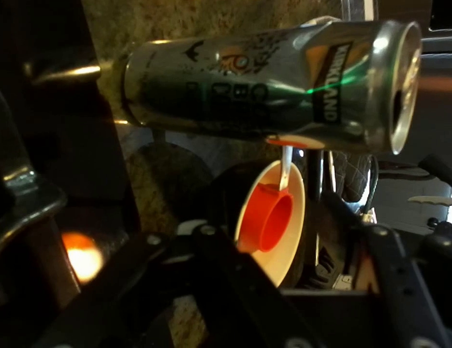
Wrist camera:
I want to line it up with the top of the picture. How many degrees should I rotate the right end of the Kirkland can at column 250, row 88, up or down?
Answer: 0 degrees
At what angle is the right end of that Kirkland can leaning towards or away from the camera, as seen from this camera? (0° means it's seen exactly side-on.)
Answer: 37 degrees towards the camera
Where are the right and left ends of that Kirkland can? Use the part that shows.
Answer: column 418, row 90 and column 98, row 87
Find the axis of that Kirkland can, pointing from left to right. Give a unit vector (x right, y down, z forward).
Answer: [0.82, 0.15, -0.55]
